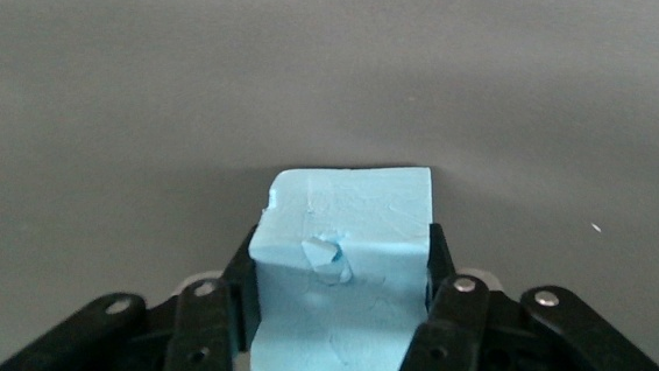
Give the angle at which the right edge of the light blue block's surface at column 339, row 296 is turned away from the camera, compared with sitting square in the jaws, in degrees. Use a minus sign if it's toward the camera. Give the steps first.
Normal (right, down, forward): x=-0.09, y=0.36, z=-0.93
Line between the fingertips: x=0.99, y=-0.01, z=-0.11
Result: 1

